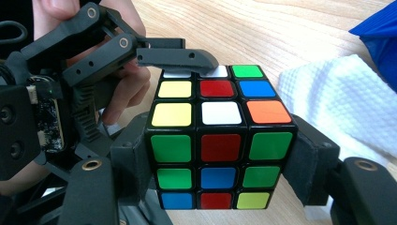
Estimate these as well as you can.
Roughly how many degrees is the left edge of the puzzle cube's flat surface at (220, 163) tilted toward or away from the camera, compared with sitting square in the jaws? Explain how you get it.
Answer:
Normal (right, down, forward): [0.05, 0.55, -0.84]
Line between the fingertips: [1.00, 0.01, 0.01]
Result: 2° toward
